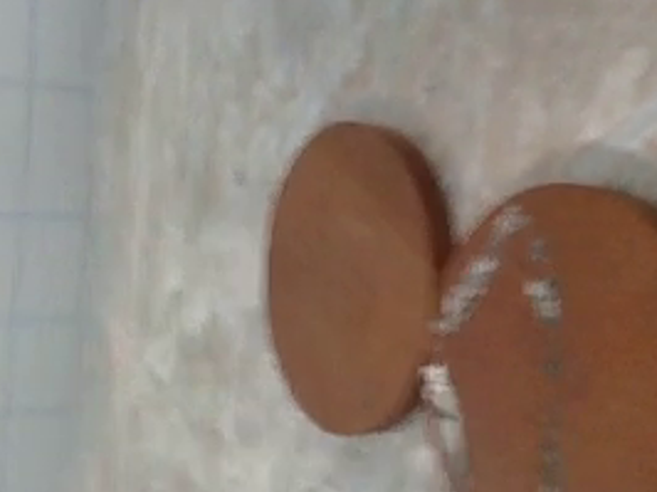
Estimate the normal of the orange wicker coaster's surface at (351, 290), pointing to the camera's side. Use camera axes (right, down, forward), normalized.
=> x=-0.85, y=-0.02, z=-0.52
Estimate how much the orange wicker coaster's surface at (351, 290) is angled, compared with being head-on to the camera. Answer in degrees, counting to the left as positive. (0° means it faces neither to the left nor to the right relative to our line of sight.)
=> 57
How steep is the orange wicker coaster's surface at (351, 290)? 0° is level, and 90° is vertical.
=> 1°
